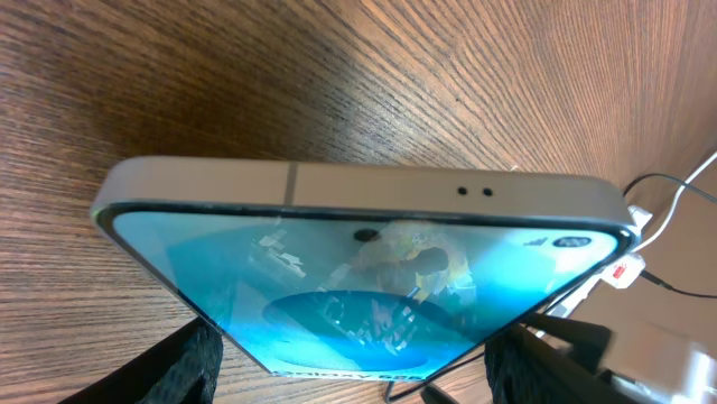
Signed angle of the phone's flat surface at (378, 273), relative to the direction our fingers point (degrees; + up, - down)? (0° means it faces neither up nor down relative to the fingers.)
-26
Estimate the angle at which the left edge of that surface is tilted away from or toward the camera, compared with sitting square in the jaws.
1° away
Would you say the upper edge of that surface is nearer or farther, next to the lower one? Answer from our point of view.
nearer
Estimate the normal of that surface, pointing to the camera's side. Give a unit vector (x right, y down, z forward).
(-0.02, 0.79, -0.61)
